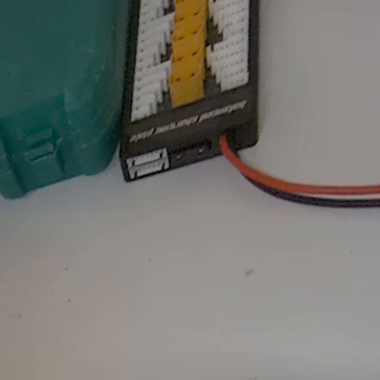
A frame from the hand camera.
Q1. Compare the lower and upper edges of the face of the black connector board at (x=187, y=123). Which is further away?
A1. upper

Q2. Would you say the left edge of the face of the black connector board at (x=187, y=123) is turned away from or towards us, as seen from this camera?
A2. away

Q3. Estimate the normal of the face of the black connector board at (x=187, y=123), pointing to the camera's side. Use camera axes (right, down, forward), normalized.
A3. x=-0.17, y=-0.70, z=-0.69

